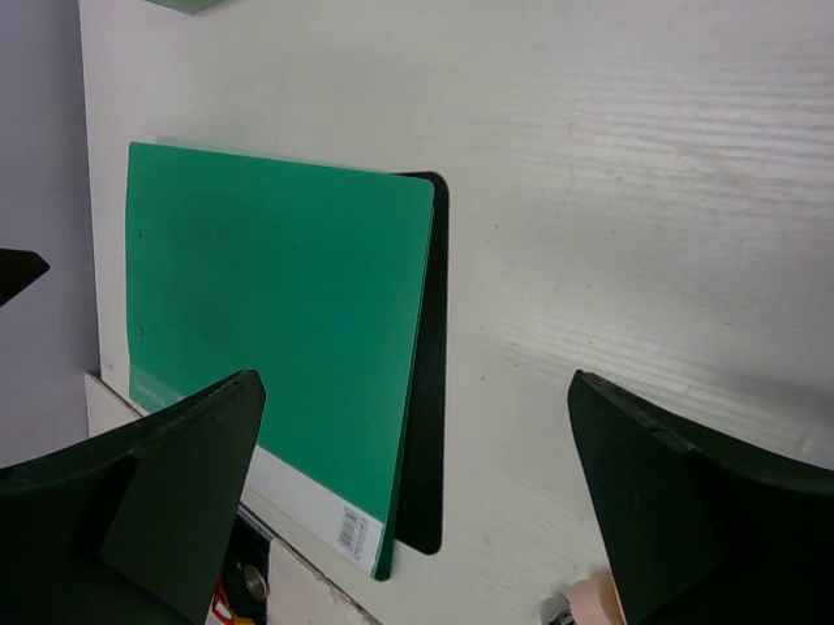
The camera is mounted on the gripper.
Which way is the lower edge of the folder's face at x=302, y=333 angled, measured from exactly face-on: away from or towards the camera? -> away
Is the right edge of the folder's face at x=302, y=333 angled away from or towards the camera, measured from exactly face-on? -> towards
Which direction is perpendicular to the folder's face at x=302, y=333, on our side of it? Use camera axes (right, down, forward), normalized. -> (-0.57, 0.15, -0.81)
